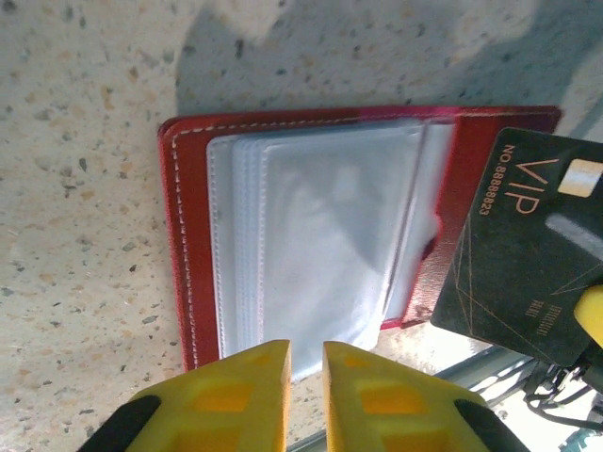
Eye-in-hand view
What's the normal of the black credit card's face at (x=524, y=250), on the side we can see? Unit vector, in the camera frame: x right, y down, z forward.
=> x=-0.35, y=0.46, z=-0.82
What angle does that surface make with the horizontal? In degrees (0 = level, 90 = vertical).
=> 49 degrees
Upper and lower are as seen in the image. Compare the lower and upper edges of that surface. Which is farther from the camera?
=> lower
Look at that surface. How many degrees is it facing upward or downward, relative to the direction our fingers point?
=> down by 2 degrees
